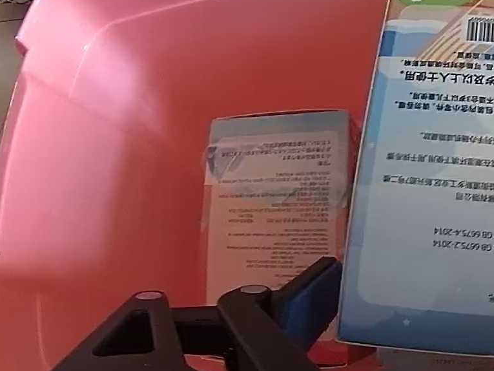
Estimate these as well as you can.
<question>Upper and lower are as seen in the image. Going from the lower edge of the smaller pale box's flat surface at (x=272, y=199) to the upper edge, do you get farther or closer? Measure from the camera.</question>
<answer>Farther.</answer>
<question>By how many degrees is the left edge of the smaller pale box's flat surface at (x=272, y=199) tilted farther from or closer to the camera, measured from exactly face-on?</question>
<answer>Farther from the camera by 23°.</answer>
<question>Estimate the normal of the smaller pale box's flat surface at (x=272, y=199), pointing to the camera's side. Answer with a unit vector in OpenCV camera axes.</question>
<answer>x=-0.43, y=-0.25, z=-0.87</answer>
